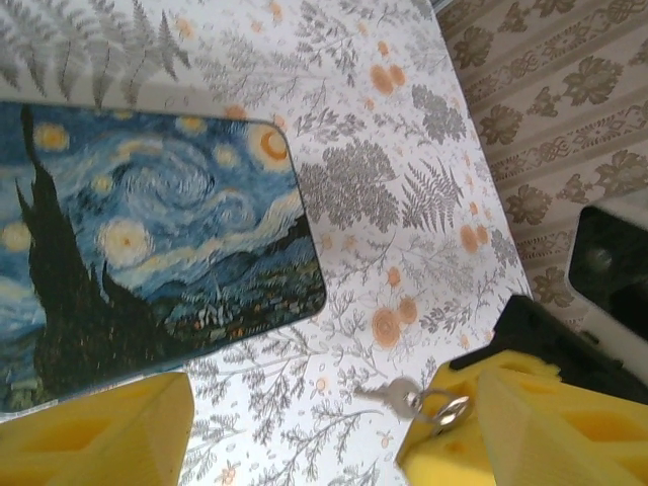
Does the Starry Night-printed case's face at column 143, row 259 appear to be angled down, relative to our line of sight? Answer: no
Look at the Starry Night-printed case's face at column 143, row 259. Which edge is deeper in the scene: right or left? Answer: right
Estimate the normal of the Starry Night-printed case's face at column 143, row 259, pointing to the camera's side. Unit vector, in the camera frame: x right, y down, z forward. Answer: (0.63, -0.24, -0.74)
